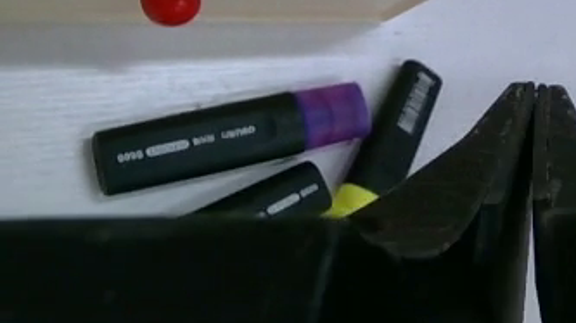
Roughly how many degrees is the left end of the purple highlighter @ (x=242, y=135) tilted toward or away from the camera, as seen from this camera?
21 deg toward the camera
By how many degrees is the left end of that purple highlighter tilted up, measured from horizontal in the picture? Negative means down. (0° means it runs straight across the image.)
-13
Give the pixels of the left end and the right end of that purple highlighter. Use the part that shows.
(x=95, y=167) and (x=367, y=107)
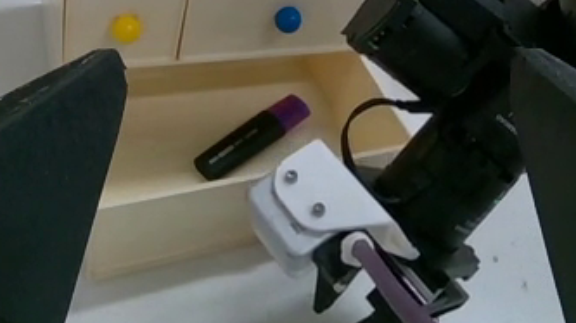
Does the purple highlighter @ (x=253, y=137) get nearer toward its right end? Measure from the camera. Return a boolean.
false
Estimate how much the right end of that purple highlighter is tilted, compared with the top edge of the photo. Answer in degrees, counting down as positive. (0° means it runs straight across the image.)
-36
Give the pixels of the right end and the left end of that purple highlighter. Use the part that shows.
(x=304, y=101) and (x=200, y=175)
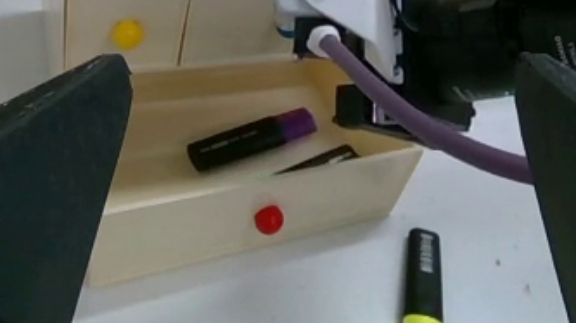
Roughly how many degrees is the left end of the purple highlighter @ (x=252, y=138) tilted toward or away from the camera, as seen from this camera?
23 deg toward the camera
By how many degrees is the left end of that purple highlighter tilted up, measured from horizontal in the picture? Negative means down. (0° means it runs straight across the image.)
-19
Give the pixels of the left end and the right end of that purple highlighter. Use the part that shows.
(x=189, y=160) and (x=313, y=118)
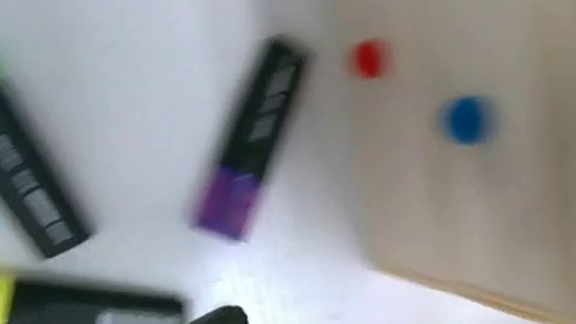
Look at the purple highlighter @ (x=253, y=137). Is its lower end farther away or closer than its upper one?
closer
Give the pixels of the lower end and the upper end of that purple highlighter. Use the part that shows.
(x=216, y=233) and (x=291, y=40)
